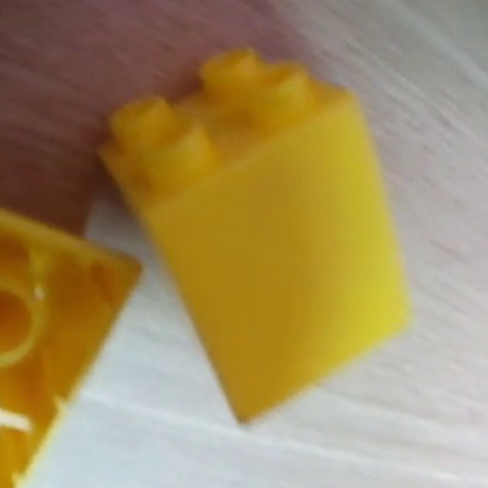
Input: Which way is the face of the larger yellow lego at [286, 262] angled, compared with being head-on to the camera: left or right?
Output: right
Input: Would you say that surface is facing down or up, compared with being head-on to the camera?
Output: down
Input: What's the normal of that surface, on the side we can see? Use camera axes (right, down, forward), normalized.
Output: [0.39, 0.36, -0.85]
